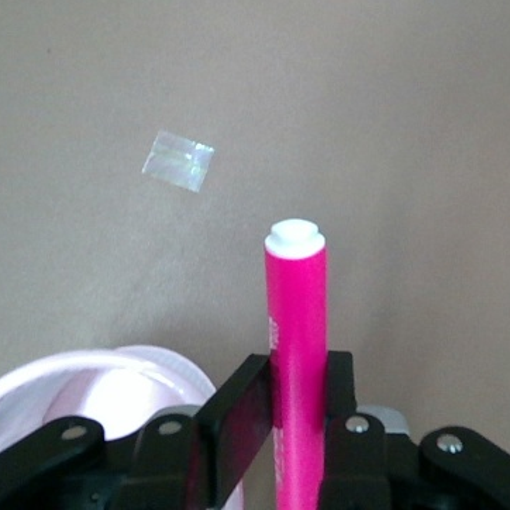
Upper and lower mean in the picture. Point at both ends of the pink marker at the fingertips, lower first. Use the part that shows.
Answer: <303, 509> and <294, 220>
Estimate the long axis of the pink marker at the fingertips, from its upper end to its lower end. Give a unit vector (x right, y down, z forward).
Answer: [0.06, 0.90, 0.44]
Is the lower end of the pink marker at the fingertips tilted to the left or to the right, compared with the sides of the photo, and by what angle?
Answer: 2° right
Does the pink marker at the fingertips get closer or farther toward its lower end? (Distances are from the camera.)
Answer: farther
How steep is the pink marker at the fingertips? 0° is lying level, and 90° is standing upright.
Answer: 32°
